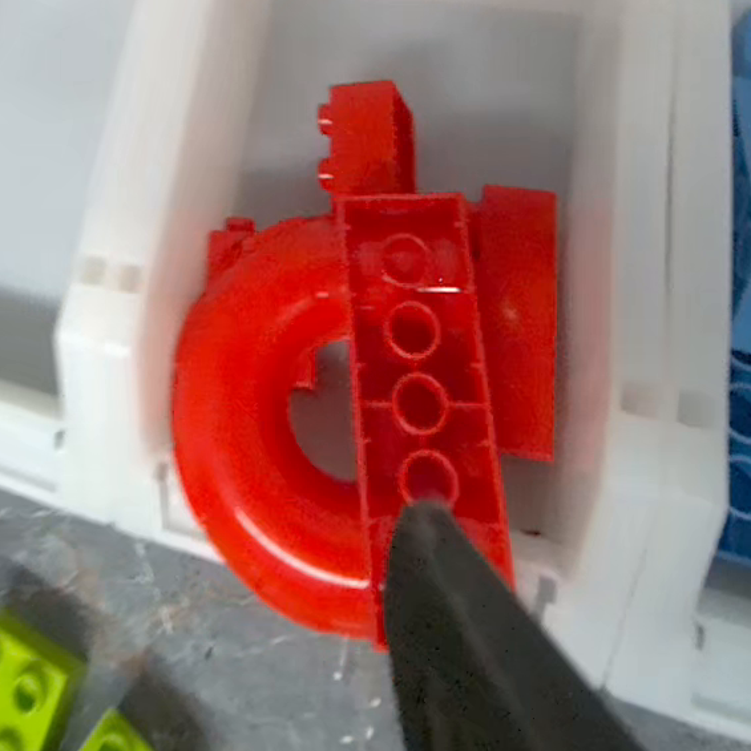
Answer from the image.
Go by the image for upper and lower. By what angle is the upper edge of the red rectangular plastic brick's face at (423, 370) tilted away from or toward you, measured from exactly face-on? 3° away
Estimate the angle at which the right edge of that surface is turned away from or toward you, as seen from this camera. 2° toward
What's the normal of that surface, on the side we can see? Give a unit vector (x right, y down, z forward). (-0.08, -0.05, -1.00)
